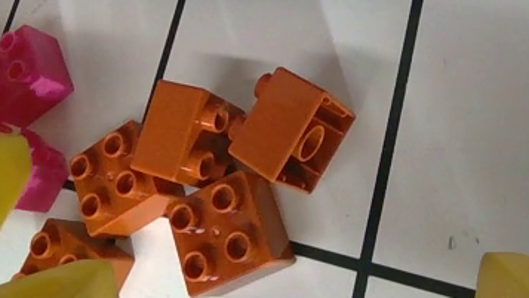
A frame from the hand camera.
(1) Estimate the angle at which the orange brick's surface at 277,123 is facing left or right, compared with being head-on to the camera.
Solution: 25 deg left.
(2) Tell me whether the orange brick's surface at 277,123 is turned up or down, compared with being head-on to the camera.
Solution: Up.
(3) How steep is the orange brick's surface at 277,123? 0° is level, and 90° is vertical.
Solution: 1 deg.
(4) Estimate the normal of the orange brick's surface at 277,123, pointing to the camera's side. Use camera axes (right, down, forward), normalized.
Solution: [-0.43, -0.20, -0.88]
